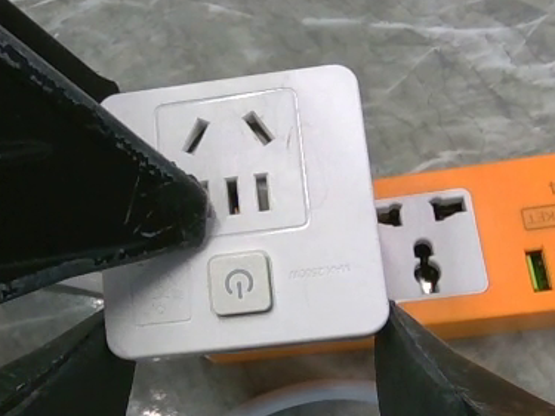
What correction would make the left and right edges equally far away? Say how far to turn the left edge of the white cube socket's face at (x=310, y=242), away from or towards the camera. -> turn it 3 deg towards the camera
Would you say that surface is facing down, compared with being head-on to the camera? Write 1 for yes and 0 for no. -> 0
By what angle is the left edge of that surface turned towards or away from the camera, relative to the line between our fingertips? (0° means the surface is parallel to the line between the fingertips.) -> 5 deg away
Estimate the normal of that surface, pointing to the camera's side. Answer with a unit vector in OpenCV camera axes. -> (-0.10, -0.24, -0.96)
